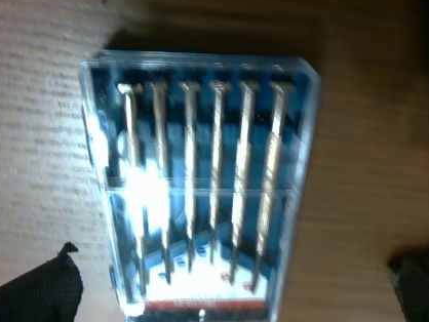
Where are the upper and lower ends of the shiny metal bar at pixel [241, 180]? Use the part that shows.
[249, 81] and [232, 283]
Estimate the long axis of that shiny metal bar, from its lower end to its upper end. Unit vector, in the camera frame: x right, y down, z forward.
[0.03, -0.84, -0.53]
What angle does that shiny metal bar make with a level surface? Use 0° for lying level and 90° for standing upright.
3°
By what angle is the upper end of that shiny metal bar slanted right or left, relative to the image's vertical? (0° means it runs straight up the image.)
5° right
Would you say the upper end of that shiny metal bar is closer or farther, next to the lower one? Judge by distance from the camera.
closer
